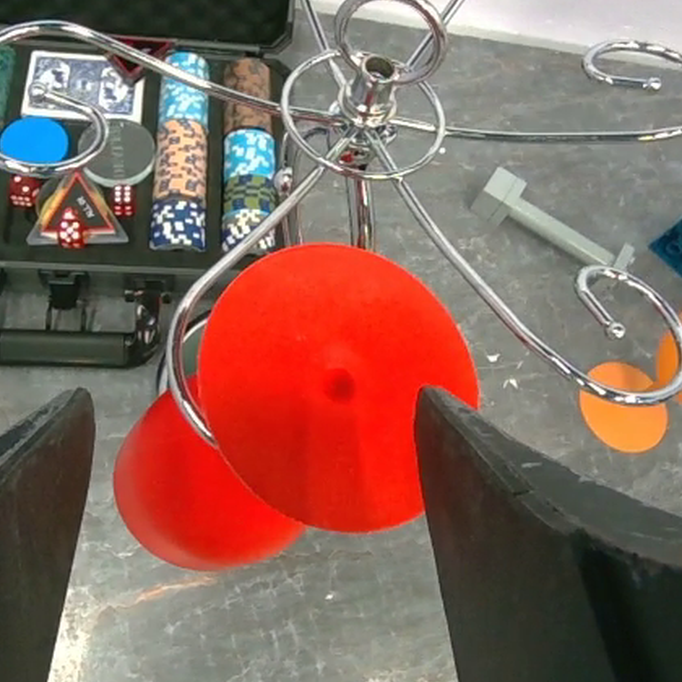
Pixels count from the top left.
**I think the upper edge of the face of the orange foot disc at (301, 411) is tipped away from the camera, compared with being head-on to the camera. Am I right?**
yep

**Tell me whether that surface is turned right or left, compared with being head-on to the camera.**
right

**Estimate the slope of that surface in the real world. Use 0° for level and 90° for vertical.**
7 degrees

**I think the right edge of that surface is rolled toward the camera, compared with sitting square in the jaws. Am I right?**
nope

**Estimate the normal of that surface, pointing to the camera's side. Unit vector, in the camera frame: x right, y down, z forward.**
(0.31, -0.29, -0.91)

